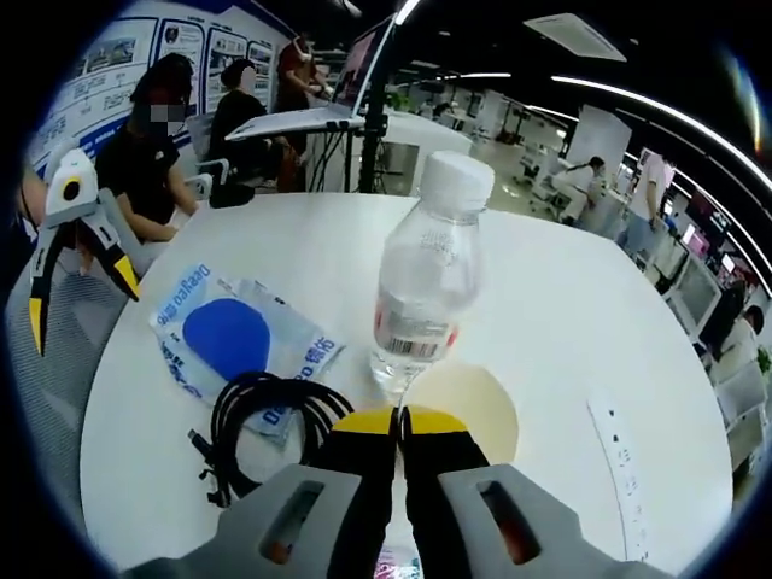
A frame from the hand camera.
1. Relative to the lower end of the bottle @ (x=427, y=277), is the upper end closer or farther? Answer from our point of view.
closer
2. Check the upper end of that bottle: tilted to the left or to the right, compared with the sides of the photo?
to the right
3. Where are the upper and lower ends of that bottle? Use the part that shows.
(x=464, y=154) and (x=386, y=400)
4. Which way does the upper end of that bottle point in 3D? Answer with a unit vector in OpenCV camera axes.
(0.18, -0.81, -0.56)
